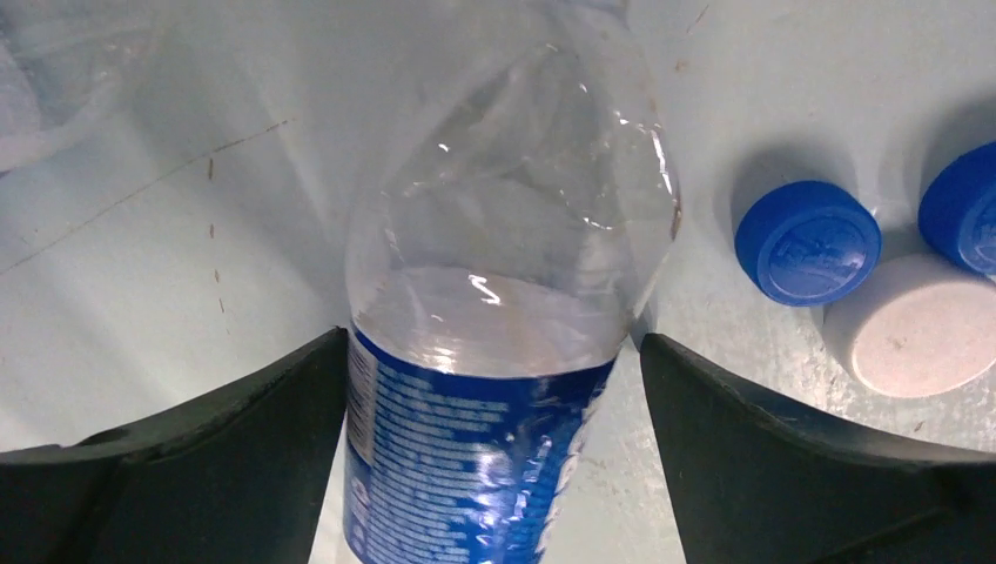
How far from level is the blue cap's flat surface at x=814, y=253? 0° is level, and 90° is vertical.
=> 5°
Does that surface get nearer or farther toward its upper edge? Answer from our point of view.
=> nearer
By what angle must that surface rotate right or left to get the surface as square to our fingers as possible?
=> turn it 5° right
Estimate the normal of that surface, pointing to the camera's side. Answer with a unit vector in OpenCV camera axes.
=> (-0.08, 0.43, -0.90)
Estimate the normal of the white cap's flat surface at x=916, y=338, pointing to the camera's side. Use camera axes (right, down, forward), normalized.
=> (-0.09, 0.48, -0.87)
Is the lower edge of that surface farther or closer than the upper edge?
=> farther
